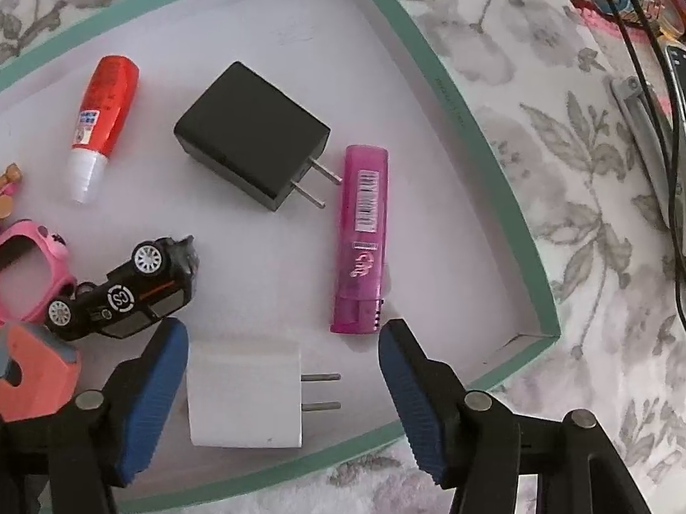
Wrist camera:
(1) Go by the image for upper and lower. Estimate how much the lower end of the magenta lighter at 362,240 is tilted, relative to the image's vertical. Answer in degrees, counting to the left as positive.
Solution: 2
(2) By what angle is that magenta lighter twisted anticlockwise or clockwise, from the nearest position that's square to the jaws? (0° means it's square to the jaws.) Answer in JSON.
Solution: {"direction": "clockwise", "degrees": 5}
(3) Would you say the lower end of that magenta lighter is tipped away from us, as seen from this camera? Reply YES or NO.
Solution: NO
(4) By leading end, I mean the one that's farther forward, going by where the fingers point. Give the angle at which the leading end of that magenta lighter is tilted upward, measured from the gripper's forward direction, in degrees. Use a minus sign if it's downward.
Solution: 65
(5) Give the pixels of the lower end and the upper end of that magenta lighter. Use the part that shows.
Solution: 356,334 and 365,145
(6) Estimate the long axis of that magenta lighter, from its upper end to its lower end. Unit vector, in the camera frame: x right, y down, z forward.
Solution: [-0.05, 0.99, -0.10]
